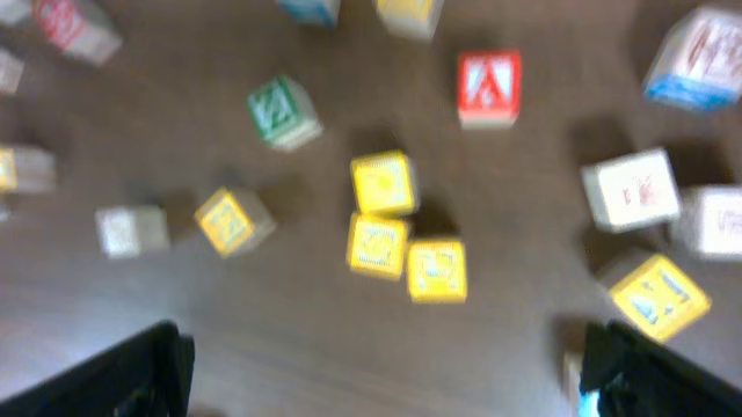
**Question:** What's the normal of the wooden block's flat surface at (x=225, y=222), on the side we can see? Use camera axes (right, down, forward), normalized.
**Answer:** (-0.24, 0.08, -0.97)

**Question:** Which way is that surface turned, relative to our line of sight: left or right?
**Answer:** Left.

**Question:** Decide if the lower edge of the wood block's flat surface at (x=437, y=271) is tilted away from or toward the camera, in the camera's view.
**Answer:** Away.

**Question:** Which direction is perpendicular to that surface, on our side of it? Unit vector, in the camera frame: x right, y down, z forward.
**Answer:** (-0.23, 0.09, -0.97)

